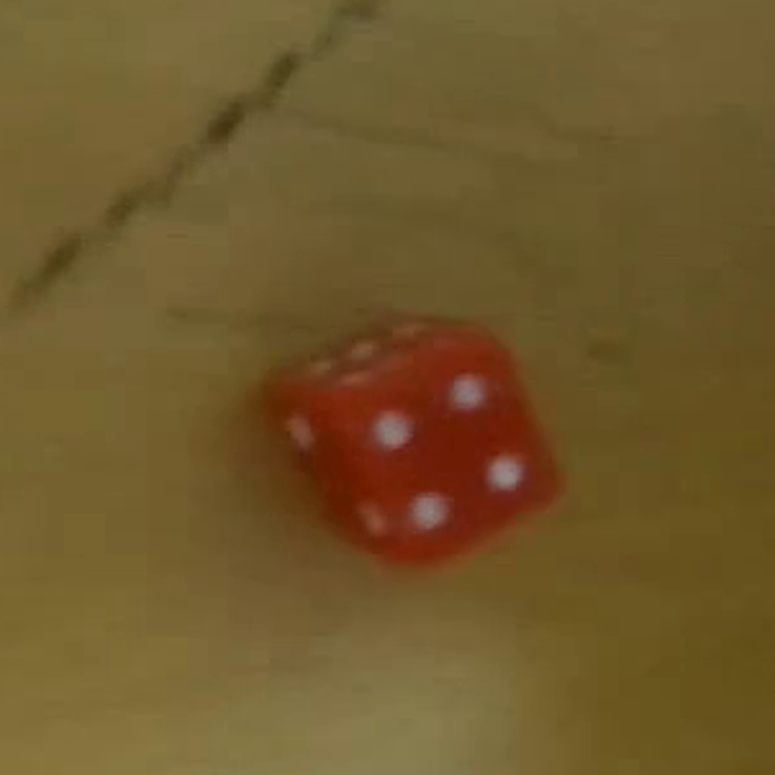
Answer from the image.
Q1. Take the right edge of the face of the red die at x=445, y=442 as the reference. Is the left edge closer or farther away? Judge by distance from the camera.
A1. closer

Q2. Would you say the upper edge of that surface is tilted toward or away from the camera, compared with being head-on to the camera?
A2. toward

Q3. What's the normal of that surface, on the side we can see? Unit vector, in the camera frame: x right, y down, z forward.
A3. [0.27, 0.14, -0.95]

